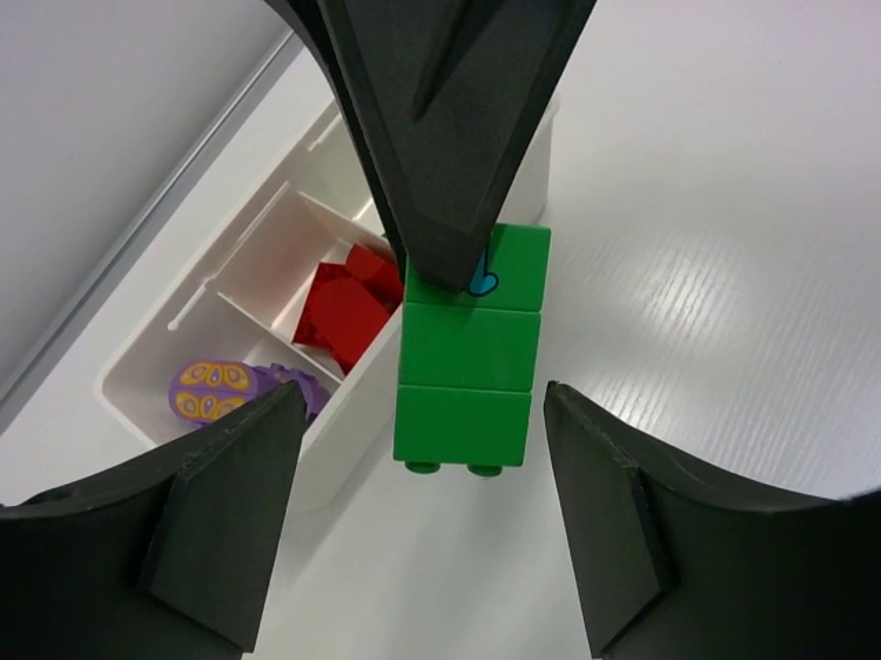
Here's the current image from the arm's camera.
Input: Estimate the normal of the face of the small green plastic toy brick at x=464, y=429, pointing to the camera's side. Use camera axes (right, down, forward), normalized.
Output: [0.00, 0.15, -0.99]
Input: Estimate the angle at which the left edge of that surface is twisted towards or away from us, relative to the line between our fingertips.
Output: 0°
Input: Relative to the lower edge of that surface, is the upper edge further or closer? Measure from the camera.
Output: closer
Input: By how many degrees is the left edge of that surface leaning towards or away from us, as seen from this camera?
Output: towards us by 3°
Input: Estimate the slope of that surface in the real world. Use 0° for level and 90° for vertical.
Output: 33°
